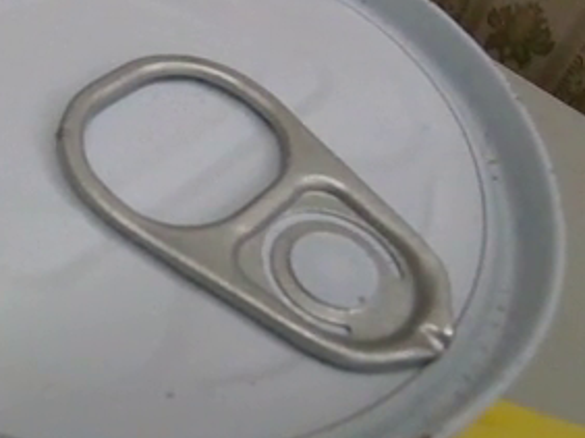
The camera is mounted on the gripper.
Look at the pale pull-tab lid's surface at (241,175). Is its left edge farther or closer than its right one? Closer.
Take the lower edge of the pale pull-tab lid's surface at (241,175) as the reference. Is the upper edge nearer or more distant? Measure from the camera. More distant.
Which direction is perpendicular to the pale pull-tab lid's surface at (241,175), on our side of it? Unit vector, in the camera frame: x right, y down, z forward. (0.32, -0.65, -0.69)
